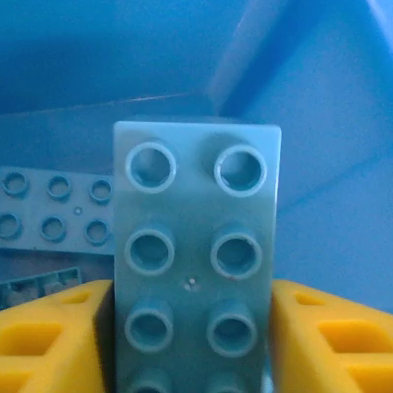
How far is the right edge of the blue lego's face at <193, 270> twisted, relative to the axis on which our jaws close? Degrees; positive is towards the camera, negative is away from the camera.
0
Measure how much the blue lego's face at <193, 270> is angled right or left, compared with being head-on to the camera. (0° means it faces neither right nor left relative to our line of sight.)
0°
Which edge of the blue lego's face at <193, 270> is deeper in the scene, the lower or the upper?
the lower edge
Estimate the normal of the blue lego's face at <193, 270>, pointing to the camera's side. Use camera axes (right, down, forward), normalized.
x=0.02, y=0.21, z=-0.98
